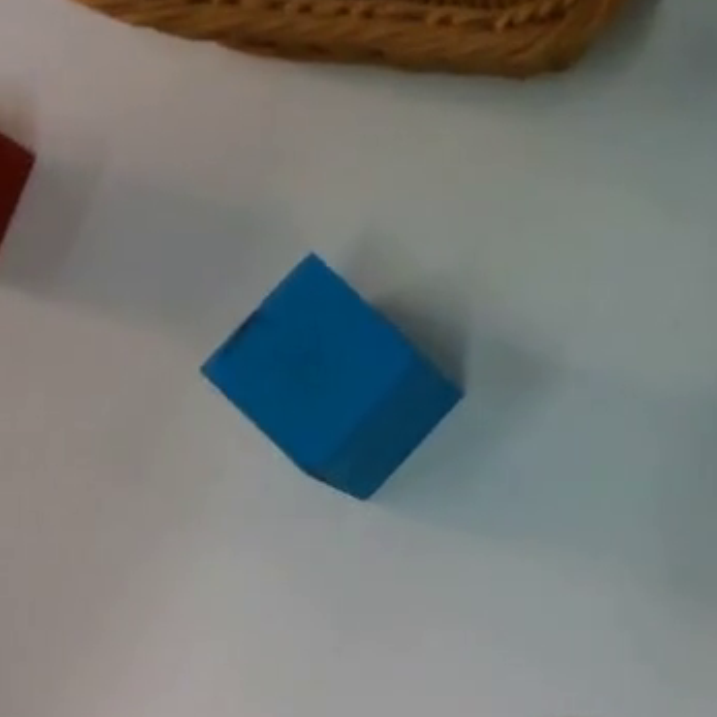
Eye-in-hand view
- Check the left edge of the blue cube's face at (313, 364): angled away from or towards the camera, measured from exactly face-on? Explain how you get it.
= Normal (right, down, forward): (-0.32, -0.27, -0.91)
Result: Away from the camera
